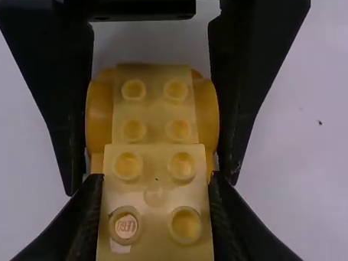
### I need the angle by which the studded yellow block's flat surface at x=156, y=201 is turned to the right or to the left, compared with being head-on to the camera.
Right by 3°.

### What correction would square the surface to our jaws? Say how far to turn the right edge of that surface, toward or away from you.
Turn it toward me by 3°.

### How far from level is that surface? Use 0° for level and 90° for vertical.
3°.

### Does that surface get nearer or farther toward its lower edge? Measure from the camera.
Nearer.

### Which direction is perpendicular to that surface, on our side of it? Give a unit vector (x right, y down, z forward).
x=0.10, y=-0.39, z=-0.92

